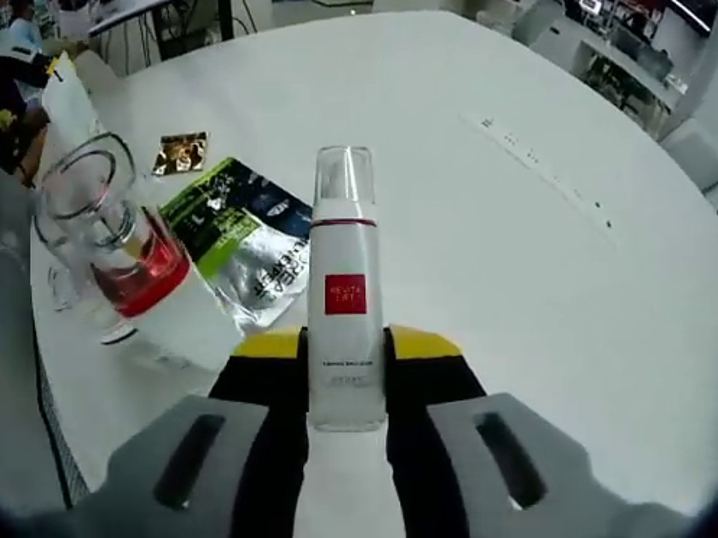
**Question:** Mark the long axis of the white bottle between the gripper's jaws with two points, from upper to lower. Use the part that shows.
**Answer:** [343, 148] and [348, 430]

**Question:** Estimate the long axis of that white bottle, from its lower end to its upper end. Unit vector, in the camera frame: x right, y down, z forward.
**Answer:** [-0.04, -0.94, 0.34]

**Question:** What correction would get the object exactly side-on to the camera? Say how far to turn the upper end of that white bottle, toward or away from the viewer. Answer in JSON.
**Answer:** {"turn": "toward", "degrees": 20}

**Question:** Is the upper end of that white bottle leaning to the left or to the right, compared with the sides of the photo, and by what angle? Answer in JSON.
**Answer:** {"direction": "left", "degrees": 1}

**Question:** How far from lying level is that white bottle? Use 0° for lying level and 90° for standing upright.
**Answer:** 7°.

